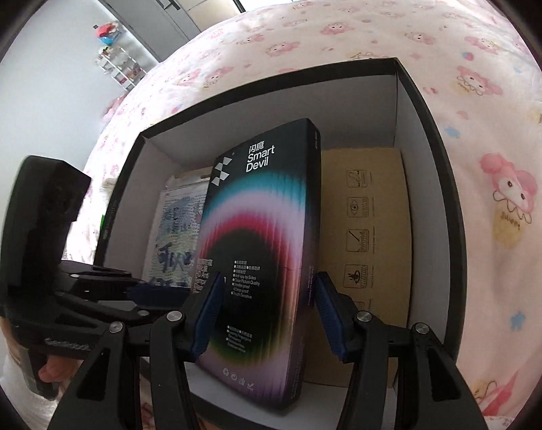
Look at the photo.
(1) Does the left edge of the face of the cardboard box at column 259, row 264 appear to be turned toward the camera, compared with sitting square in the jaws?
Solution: No.
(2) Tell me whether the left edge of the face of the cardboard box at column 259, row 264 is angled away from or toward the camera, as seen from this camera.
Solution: Away.
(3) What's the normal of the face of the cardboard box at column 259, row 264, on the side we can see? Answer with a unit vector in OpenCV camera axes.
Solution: [-0.60, -0.26, -0.75]
